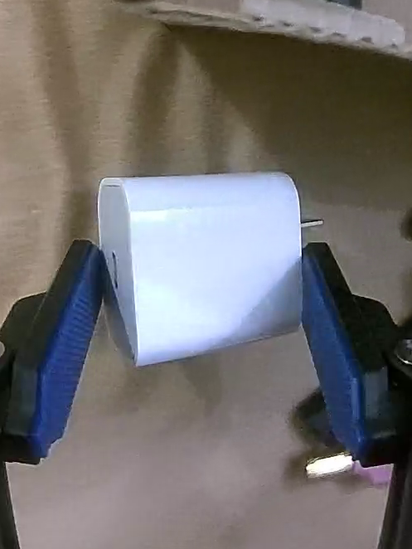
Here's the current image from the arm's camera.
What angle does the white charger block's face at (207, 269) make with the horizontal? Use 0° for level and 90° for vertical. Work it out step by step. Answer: Normal (right, down, forward): x=0.30, y=0.07, z=-0.95
Up: x=0.06, y=0.19, z=-0.98
Result: 16 degrees.
